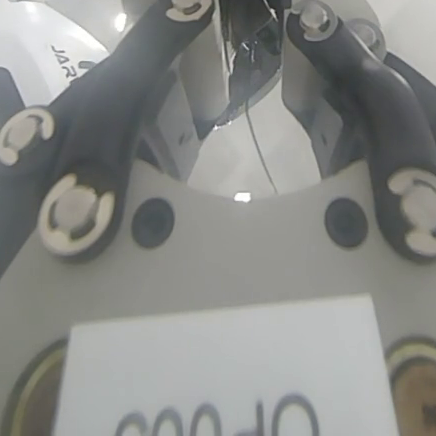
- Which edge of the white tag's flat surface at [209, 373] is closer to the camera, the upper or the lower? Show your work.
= Normal (right, down, forward): (-0.04, -0.41, -0.91)
Result: the lower edge
